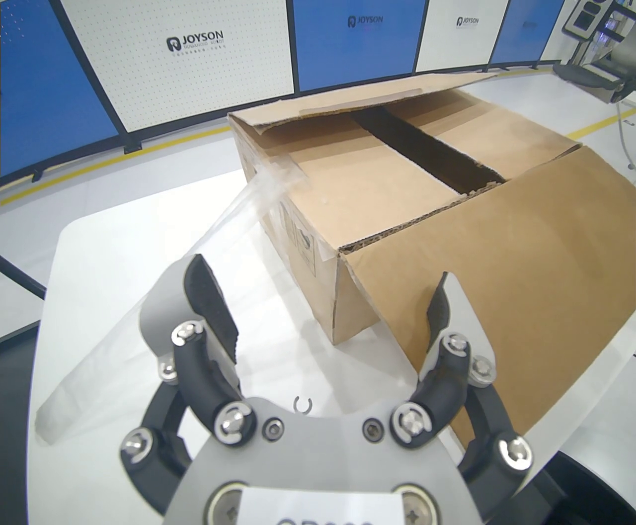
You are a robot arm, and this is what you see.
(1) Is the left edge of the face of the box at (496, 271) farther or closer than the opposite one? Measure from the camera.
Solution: Closer
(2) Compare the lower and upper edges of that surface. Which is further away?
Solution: Upper
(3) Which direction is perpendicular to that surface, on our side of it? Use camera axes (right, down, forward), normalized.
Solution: [0.08, -0.41, -0.91]
